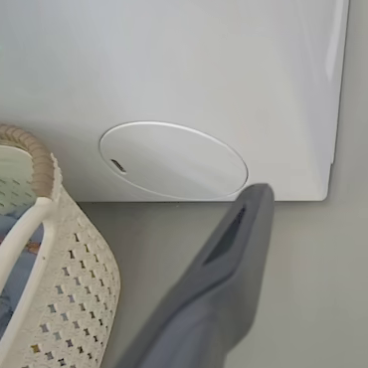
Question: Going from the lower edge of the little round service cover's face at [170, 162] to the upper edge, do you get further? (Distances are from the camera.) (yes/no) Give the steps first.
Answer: Normal (right, down, forward): [-0.22, 0.86, -0.45]
Result: no

